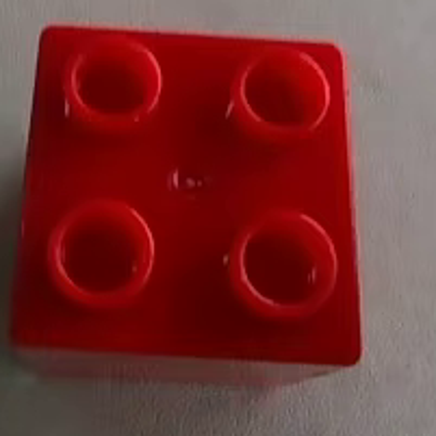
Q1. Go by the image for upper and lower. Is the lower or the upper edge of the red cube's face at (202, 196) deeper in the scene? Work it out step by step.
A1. Normal (right, down, forward): (0.12, -0.18, -0.98)
Result: Upper

